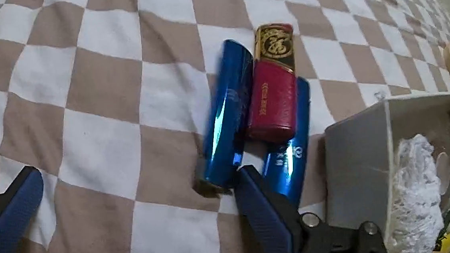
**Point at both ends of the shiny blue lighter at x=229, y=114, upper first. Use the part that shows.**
x=238, y=41 and x=214, y=187

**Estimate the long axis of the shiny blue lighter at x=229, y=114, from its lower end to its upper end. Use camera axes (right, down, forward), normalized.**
x=0.16, y=-0.90, z=0.40

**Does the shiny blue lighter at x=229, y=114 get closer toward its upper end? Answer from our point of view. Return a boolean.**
false

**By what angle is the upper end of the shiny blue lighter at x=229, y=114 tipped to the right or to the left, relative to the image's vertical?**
9 degrees right

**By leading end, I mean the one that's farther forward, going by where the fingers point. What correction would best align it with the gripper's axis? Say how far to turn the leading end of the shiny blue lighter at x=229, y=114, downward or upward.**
turn it 49 degrees down

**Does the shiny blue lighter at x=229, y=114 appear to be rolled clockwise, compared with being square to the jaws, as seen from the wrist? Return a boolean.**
true

